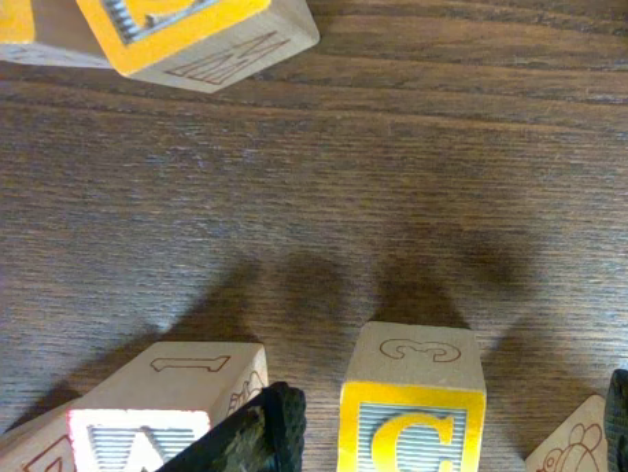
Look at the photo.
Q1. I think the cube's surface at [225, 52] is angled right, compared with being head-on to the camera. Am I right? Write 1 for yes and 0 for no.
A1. 1

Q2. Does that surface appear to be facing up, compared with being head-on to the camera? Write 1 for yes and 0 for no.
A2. 0

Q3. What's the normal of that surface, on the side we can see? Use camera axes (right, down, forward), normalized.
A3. [0.44, 0.90, 0.09]

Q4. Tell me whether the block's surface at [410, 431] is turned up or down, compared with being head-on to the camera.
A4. Down

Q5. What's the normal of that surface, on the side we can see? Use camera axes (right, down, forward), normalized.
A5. [-0.28, 0.24, -0.93]

